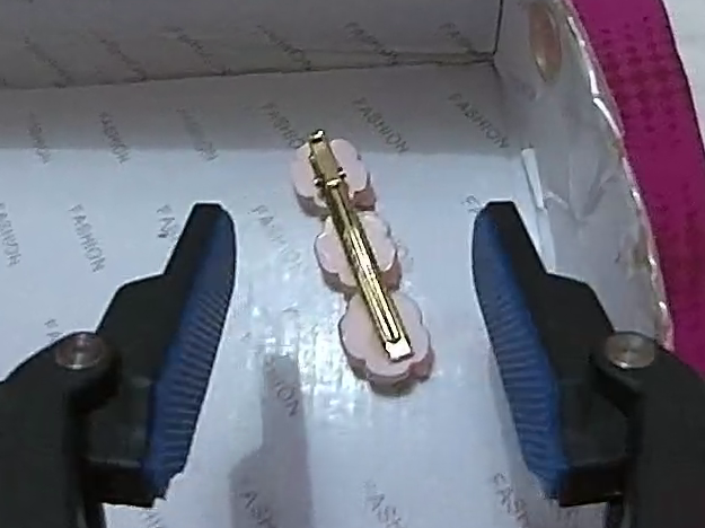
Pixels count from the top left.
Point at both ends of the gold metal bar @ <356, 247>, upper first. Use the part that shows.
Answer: <311, 133> and <402, 360>
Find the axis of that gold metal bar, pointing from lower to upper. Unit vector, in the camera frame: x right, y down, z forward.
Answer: (-0.33, -0.86, 0.39)
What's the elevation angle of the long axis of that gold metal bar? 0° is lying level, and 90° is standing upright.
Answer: 3 degrees.
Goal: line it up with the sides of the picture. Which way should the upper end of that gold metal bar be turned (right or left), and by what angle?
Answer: Turn it right by 22 degrees.
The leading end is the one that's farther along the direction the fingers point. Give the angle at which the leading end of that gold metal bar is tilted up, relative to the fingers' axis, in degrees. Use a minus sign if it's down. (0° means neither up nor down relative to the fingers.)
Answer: 33
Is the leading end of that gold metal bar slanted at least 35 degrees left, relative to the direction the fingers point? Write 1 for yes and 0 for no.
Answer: 0
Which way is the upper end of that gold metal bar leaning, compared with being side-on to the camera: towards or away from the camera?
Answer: Away.
